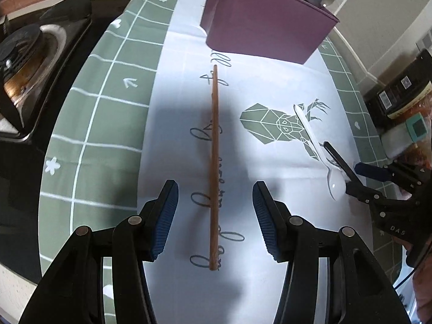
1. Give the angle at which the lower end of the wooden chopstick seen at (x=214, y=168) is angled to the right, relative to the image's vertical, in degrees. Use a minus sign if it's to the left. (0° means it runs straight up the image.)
0
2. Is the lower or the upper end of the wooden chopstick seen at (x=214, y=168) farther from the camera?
Upper.
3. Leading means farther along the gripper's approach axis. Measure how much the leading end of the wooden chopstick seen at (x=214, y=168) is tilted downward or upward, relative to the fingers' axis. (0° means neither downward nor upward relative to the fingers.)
47 deg up.
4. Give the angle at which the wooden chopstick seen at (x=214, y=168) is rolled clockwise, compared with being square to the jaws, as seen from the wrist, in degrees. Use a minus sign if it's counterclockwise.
1
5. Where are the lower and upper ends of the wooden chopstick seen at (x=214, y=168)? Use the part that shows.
(x=213, y=270) and (x=215, y=64)
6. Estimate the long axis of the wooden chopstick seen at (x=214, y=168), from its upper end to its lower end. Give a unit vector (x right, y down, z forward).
(-0.01, 0.94, -0.33)
